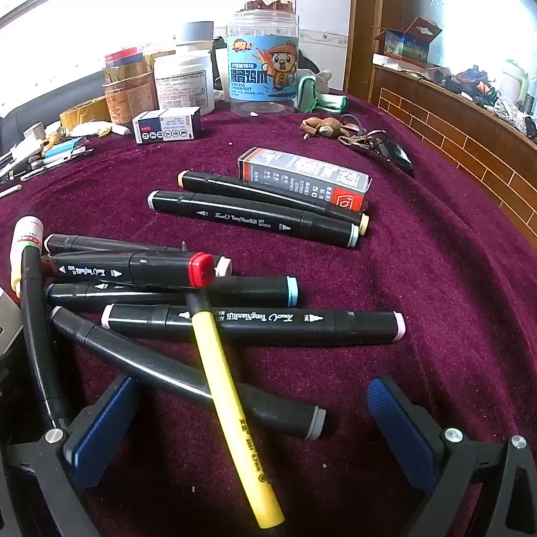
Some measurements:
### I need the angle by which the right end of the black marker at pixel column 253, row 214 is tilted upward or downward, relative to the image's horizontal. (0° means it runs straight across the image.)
down by 11°

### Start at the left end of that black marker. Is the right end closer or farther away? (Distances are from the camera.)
closer

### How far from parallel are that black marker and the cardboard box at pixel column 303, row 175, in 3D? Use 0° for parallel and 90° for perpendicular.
10°

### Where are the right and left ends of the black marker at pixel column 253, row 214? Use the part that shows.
column 357, row 238 and column 147, row 199

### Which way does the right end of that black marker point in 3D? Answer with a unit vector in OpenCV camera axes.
(0.96, 0.23, -0.14)

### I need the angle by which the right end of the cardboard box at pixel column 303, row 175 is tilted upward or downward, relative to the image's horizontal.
down by 16°

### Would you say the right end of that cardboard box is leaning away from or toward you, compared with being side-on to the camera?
toward

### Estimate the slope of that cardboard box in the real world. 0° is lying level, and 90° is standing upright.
0°

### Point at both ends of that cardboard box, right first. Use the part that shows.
column 367, row 196 and column 238, row 160

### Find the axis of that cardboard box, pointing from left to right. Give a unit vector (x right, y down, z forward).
(0.90, 0.35, -0.26)

